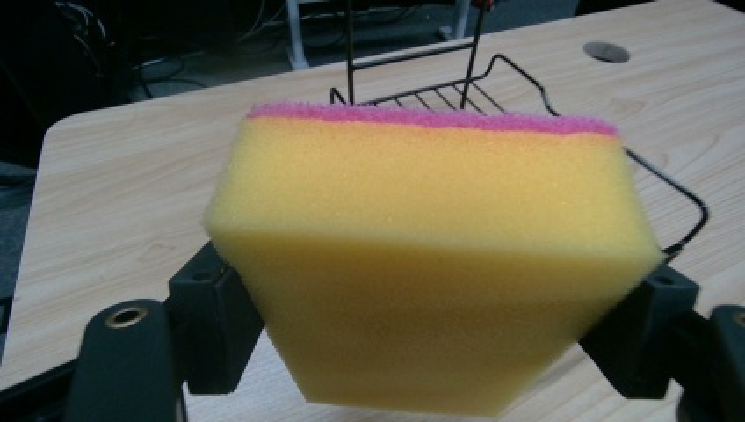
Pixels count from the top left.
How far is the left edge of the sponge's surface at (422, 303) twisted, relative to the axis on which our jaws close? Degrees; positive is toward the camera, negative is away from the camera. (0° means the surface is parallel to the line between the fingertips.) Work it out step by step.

Normal (right, down, forward): [-0.10, 0.76, -0.64]
Line between the fingertips: [1.00, 0.00, 0.00]
Result: -6

